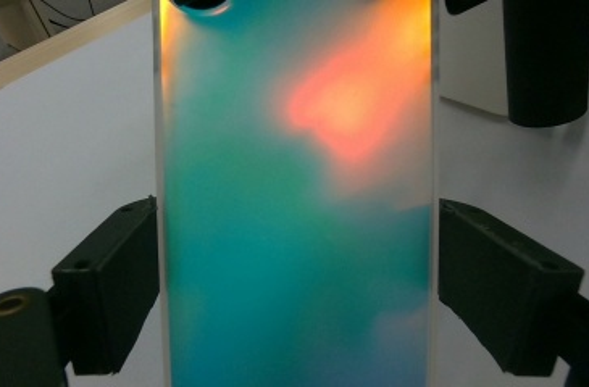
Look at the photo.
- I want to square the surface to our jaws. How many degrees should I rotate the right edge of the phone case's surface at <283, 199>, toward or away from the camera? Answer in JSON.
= {"turn": "toward", "degrees": 1}
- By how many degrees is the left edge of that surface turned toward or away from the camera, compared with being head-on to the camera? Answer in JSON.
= {"direction": "toward", "degrees": 4}
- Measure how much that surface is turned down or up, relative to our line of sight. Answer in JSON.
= {"direction": "none", "degrees": 0}
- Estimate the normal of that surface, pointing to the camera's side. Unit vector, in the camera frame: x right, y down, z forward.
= [0.10, -0.02, -0.99]
